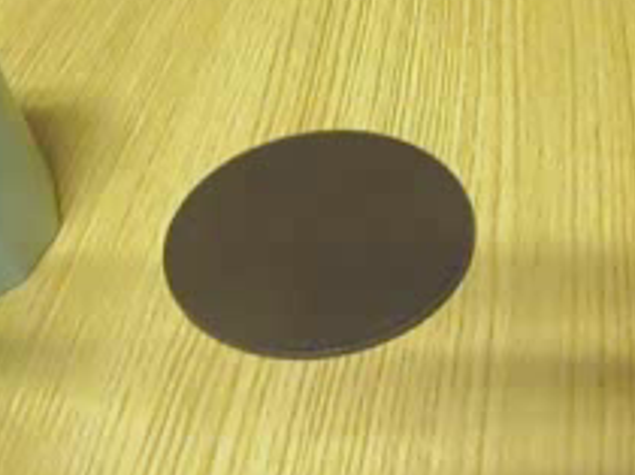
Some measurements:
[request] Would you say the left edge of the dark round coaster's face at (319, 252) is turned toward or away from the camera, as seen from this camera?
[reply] Away
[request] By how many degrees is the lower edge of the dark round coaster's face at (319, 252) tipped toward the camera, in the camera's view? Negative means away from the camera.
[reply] 41
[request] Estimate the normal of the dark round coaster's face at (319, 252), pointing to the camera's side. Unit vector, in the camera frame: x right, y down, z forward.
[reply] (-0.13, -0.66, -0.74)
